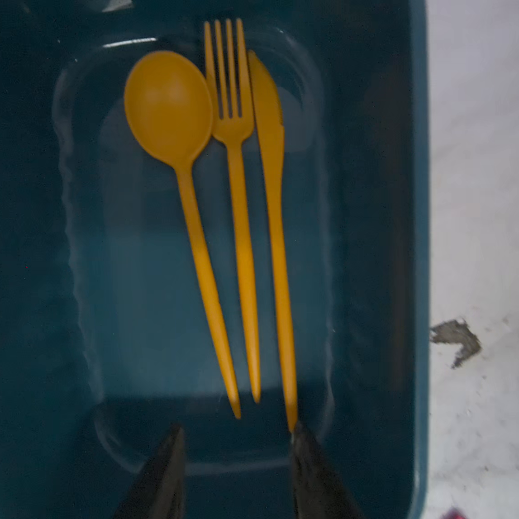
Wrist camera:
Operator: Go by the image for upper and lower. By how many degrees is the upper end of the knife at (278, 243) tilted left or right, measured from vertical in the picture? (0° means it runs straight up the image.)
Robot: left by 4°
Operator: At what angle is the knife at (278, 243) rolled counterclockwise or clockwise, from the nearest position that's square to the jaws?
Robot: counterclockwise by 6°
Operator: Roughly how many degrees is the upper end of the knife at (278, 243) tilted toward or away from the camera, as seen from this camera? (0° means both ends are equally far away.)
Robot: toward by 4°
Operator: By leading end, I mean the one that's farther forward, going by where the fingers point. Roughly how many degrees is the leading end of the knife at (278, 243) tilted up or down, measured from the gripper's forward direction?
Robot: up by 70°
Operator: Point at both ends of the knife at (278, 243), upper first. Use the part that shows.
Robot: (263, 48) and (292, 426)
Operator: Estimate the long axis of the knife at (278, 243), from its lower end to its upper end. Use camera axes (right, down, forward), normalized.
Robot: x=-0.09, y=-0.99, z=-0.10
